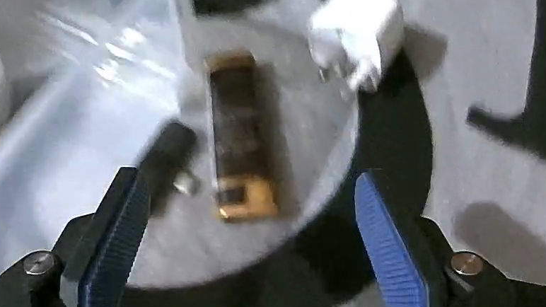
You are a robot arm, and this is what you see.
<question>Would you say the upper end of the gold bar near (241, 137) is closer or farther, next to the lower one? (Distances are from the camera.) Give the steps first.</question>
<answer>Ends: upper (229, 52); lower (253, 221)
Axis, lower to upper (right, down, forward): x=-0.16, y=-0.88, z=0.46
Result: farther</answer>
